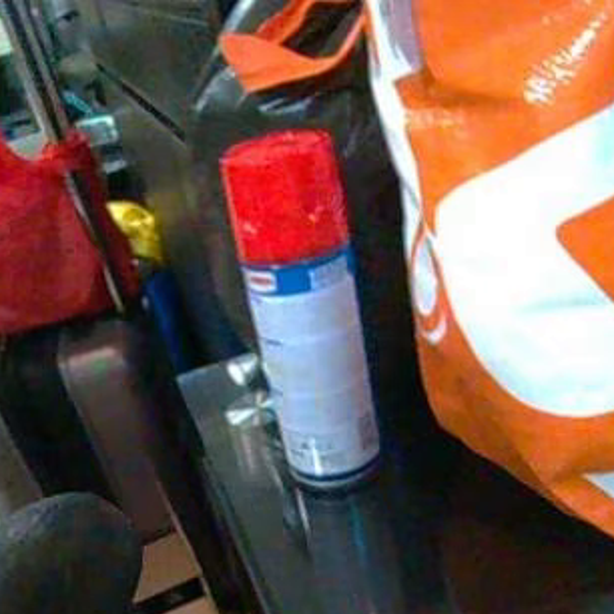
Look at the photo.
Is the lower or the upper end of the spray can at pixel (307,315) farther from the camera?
Lower.

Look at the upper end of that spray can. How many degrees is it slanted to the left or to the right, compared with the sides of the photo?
12° left.

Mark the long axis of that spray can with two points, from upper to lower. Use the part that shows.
(268,135) and (342,481)

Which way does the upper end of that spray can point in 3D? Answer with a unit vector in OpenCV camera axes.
x=-0.19, y=-0.90, z=-0.39

